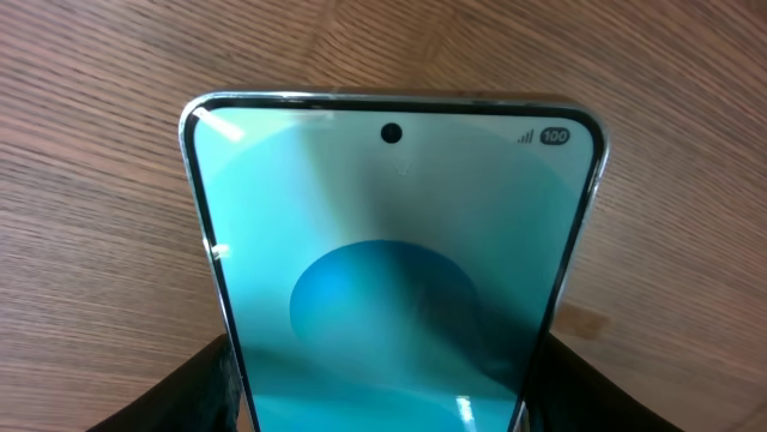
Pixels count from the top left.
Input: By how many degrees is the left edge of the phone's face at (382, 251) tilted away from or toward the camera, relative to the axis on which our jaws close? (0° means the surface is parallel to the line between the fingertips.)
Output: 0 degrees
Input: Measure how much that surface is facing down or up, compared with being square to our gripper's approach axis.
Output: Down by 1 degree
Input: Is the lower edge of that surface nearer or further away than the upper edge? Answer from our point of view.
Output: Further away
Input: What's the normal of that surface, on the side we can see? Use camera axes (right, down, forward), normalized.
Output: (-0.01, 0.45, -0.89)
